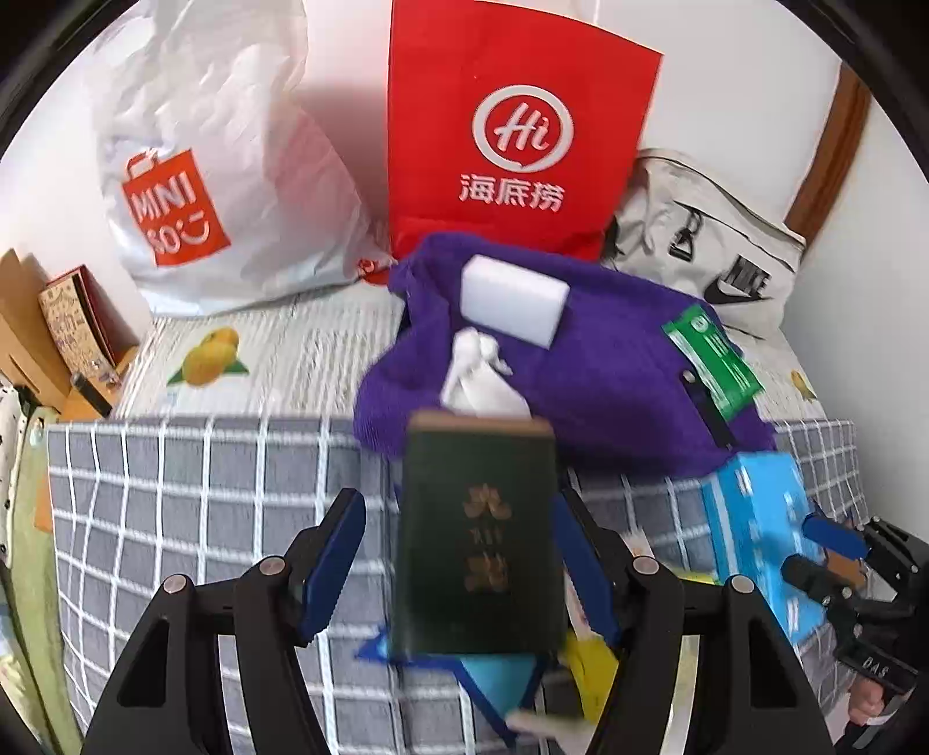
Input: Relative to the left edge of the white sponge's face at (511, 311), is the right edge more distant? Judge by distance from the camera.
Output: no
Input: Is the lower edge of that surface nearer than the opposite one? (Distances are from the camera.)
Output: no
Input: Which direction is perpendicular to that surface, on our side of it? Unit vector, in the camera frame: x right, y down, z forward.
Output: (-0.38, 0.65, -0.66)
